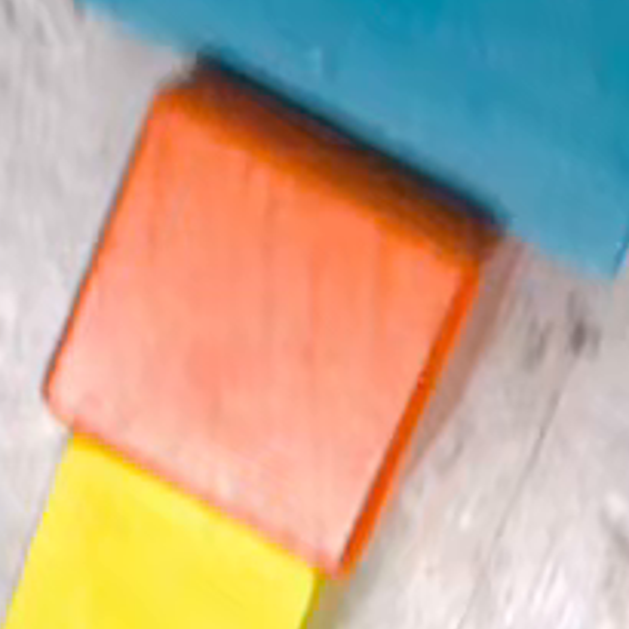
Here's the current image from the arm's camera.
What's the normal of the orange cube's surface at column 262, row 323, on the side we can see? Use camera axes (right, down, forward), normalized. x=-0.24, y=0.26, z=-0.94
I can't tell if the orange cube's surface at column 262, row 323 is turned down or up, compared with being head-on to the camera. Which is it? down
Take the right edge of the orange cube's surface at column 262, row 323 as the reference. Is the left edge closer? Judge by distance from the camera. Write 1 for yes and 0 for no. 0
